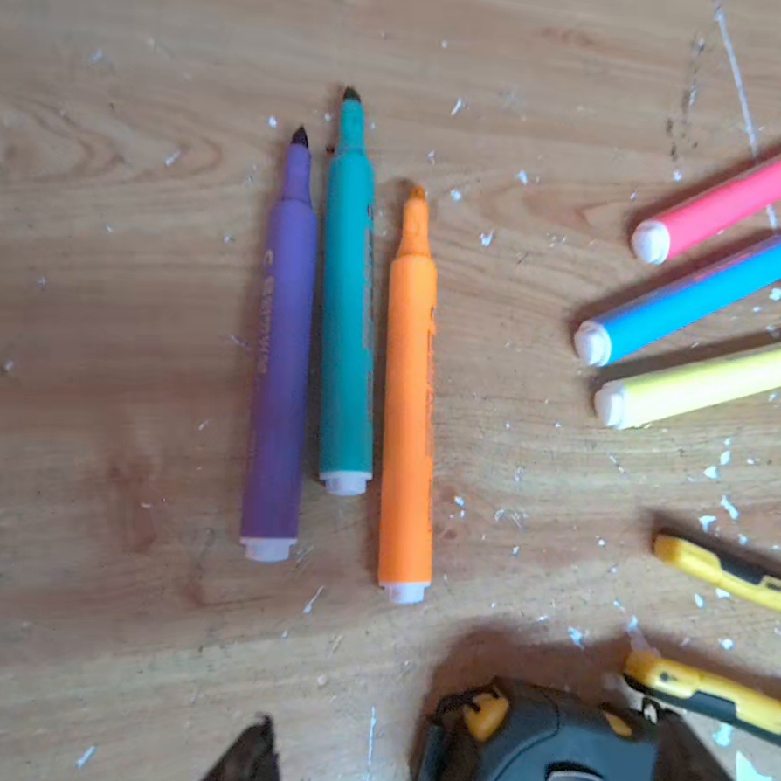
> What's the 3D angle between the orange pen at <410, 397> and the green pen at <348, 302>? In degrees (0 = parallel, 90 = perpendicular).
2 degrees
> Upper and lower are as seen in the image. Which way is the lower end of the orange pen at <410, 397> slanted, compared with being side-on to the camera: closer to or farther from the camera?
Closer to the camera
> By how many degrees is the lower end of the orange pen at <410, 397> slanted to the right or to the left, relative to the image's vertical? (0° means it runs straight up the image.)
To the left by 2 degrees
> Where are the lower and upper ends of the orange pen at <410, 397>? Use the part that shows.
<402, 603> and <417, 187>
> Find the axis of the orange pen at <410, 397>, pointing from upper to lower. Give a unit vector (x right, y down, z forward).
[-0.05, 0.98, -0.21]
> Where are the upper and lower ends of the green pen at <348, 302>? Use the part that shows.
<351, 87> and <346, 494>
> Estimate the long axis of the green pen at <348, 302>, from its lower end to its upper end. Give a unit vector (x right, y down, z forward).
[0.00, -0.98, 0.22]
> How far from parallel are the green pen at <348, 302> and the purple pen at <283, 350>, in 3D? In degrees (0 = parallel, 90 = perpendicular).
3 degrees
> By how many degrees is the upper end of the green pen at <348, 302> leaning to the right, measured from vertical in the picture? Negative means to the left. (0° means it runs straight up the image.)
1
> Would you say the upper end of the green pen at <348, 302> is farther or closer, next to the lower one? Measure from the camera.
Farther
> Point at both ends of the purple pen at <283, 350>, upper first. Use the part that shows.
<301, 128> and <266, 561>
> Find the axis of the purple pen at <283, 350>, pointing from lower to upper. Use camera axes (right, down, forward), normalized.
[0.06, -0.98, 0.21]
